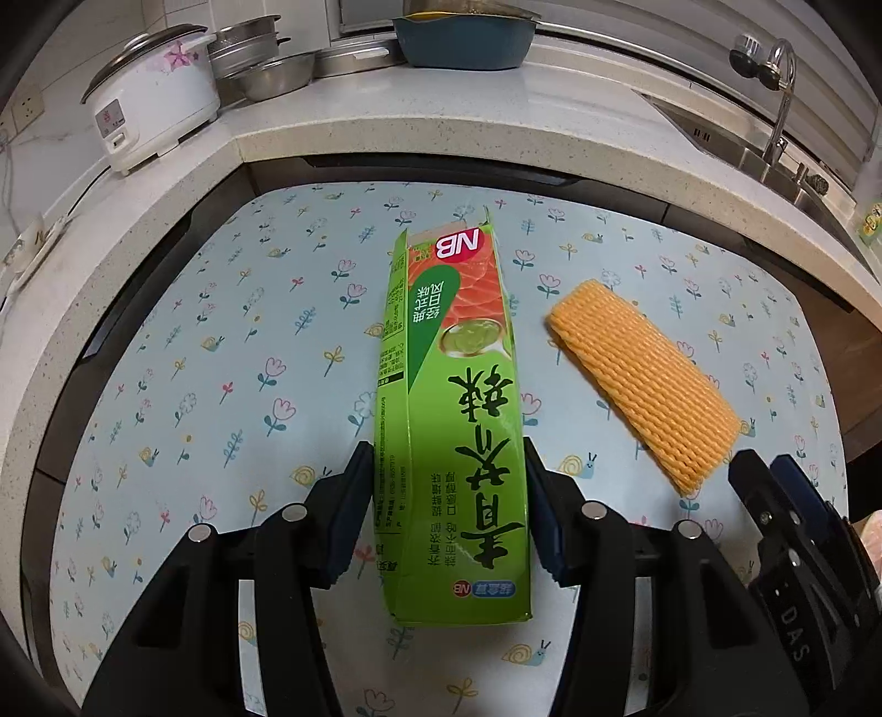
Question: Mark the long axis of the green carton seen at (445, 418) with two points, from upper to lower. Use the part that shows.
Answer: (437, 208) and (452, 626)

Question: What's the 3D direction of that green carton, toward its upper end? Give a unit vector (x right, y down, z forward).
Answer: x=-0.03, y=-0.87, z=0.49

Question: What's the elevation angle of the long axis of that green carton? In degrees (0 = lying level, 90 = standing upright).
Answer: 4°

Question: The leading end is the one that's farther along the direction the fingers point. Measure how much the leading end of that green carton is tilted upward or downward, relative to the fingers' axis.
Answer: 45° up

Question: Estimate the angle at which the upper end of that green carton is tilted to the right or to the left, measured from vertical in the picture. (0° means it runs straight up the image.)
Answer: 2° left

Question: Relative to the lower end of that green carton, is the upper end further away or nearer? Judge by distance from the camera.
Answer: further away

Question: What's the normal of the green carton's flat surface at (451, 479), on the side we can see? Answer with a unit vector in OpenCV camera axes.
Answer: x=-0.40, y=-0.47, z=-0.79

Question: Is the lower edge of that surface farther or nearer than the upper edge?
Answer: nearer

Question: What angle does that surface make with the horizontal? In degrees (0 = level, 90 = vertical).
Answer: 21°

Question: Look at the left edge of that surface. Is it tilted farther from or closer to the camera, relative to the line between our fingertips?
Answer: farther

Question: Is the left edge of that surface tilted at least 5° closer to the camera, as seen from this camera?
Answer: no

